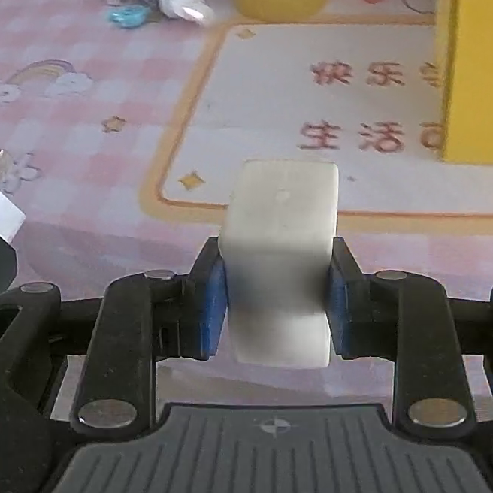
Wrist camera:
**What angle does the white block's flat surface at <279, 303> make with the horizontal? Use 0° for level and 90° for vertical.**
72°

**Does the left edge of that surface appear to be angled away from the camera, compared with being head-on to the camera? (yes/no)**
Yes

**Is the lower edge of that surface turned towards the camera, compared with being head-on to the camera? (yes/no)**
No

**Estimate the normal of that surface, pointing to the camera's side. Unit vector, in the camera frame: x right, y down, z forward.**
x=-0.16, y=0.59, z=-0.79

